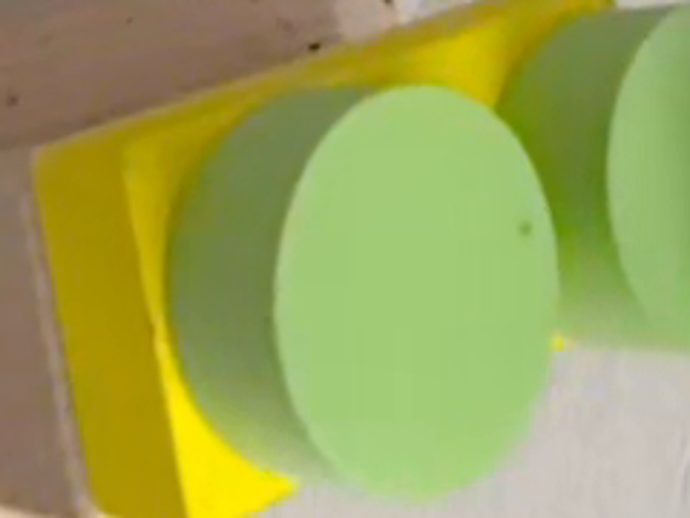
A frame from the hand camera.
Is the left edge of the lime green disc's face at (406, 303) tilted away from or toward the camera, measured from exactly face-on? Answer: toward
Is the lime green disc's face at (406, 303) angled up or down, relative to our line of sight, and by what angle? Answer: 3 deg down
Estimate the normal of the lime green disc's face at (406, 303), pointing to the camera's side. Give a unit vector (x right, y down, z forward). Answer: x=0.61, y=0.03, z=-0.79
